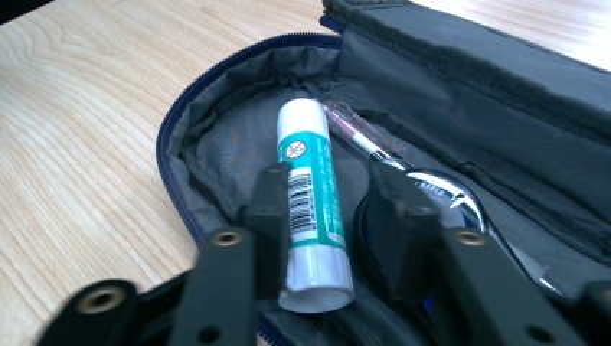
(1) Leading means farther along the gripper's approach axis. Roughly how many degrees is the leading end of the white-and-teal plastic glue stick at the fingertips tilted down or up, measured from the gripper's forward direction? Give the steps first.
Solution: Ends: upper <298, 99>; lower <328, 311>
Axis, lower to upper (right, down, forward): x=-0.10, y=-0.77, z=0.62
Fingers: x=-0.01, y=-0.30, z=0.96
Result: 34° up
